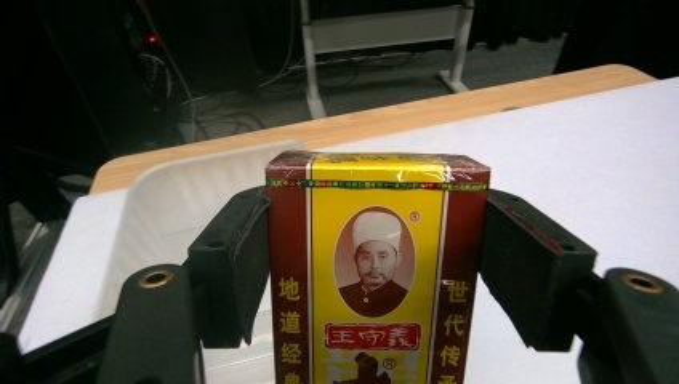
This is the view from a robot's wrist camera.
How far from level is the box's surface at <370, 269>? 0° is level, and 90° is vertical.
57 degrees

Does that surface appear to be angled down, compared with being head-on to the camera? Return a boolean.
true

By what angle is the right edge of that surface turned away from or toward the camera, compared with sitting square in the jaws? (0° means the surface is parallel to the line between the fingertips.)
toward by 1 degree

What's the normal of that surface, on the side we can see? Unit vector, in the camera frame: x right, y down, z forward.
(-0.02, 0.20, -0.98)

